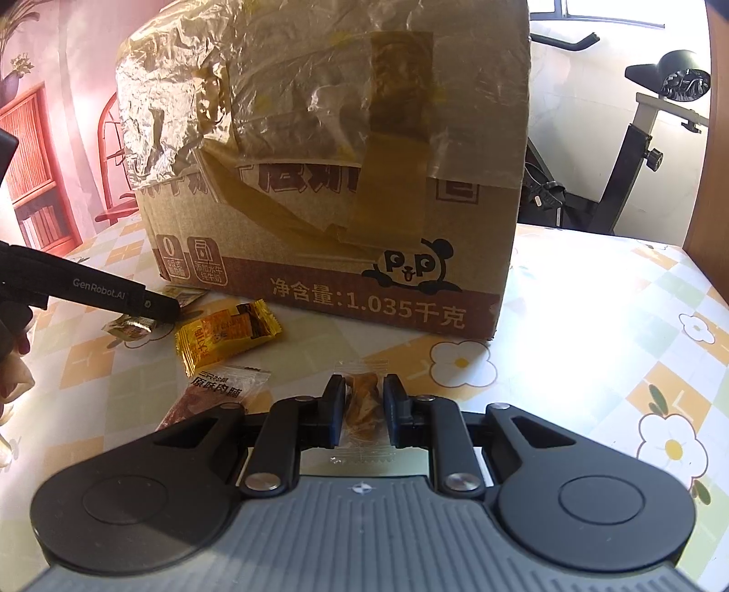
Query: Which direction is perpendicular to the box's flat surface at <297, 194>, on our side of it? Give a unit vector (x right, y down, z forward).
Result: (-0.34, 0.55, -0.77)
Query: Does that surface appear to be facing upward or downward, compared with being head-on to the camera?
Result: Down
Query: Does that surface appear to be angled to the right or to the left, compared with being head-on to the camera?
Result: Left
